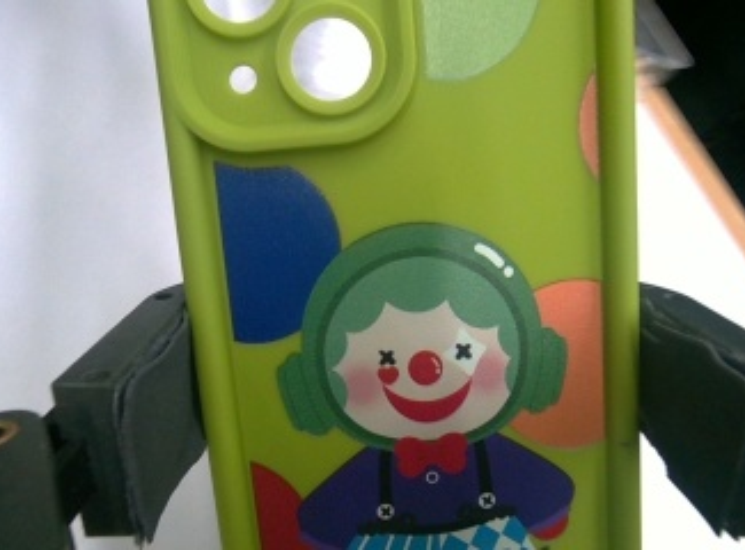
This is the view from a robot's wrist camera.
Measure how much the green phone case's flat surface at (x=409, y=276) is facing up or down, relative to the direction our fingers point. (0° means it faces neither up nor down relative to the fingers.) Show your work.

Normal (right, down, forward): x=0.02, y=0.14, z=-0.99
Fingers: x=-0.02, y=-0.31, z=0.95
Result: 10° up

